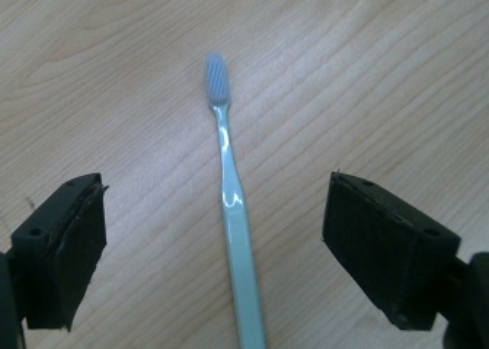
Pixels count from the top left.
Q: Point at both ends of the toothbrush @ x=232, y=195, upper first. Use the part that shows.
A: x=212, y=54 and x=252, y=348
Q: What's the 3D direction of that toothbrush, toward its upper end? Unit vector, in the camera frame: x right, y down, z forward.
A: x=-0.14, y=-0.99, z=0.09
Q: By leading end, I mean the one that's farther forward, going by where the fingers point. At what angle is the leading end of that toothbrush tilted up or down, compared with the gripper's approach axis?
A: 66° up.
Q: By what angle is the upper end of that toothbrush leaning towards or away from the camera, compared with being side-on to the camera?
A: 2° away.
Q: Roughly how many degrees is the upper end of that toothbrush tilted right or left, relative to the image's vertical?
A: 8° left.
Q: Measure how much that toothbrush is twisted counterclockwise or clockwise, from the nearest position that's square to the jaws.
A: 7° counterclockwise.
